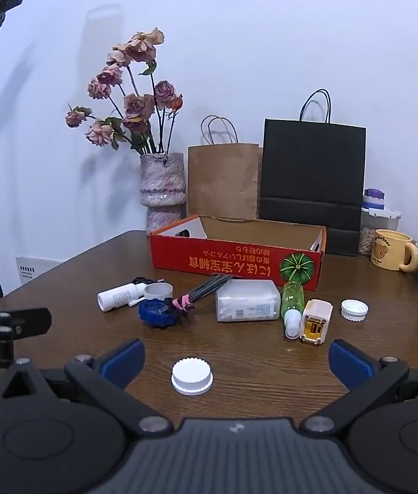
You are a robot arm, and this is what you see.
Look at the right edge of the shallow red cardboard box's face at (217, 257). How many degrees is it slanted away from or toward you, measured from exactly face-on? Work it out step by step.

Normal (right, down, forward): x=-0.39, y=0.31, z=-0.87
Result: 23 degrees toward.

